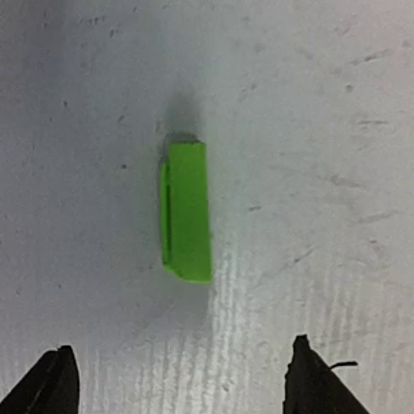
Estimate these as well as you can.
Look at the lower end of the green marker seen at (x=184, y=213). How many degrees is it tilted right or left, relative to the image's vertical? right by 3°
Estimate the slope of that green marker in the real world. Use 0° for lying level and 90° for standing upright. 2°
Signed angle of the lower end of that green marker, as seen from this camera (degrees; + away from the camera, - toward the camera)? 6
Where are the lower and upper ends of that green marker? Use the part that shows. (x=188, y=284) and (x=180, y=142)
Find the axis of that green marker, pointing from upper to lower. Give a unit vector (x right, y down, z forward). [0.06, 0.99, 0.09]
